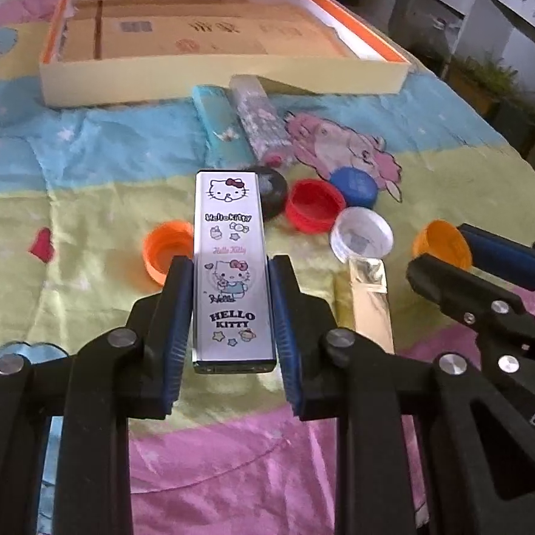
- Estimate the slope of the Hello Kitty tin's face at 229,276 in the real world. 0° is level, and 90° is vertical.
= 8°
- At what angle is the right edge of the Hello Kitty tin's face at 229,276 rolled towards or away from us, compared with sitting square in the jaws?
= Away from us by 3°
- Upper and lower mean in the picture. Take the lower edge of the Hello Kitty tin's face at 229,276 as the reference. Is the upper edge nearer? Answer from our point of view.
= No
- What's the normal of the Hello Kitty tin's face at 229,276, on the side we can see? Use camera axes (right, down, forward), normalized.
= (0.15, -0.42, -0.89)
